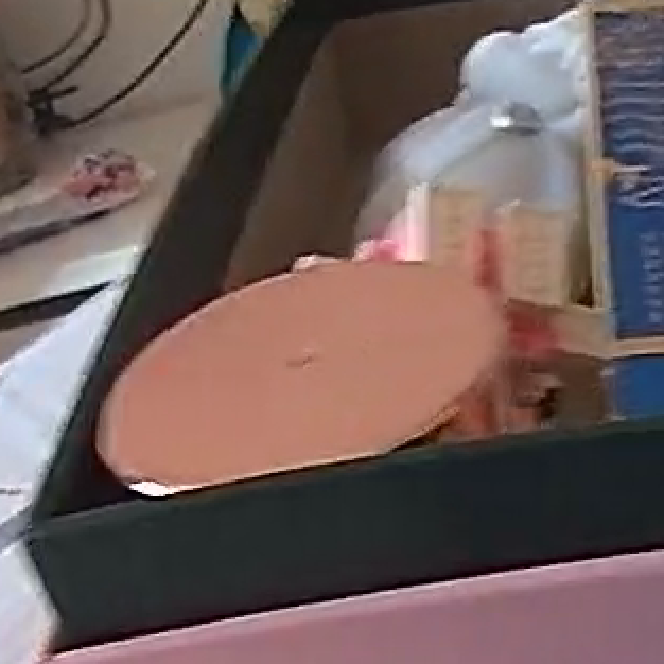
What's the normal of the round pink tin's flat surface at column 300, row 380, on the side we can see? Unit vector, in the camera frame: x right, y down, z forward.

x=-0.23, y=-0.82, z=-0.52

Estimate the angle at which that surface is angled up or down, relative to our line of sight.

Up by 56 degrees

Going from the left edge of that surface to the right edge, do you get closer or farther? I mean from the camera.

Closer

